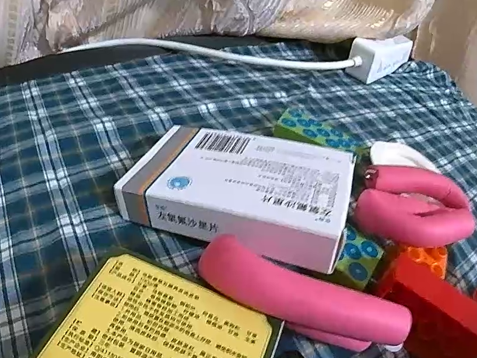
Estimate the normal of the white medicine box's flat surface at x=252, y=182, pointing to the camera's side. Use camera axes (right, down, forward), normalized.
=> [-0.02, -0.82, -0.57]
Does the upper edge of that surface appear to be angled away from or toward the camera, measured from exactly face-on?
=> Away.
